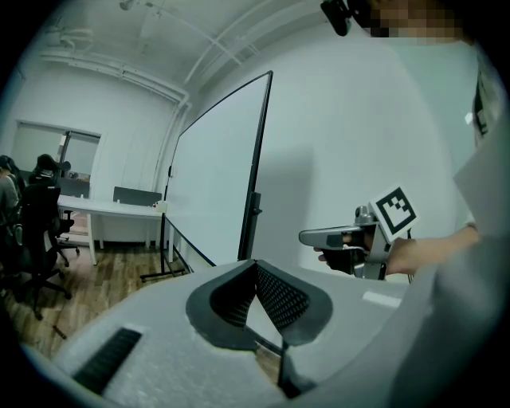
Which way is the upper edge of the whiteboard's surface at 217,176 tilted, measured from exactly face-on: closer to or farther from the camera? Farther
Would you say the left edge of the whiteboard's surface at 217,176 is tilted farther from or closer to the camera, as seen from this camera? Farther
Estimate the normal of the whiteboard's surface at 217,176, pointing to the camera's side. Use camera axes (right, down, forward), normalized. [-0.62, -0.10, -0.78]
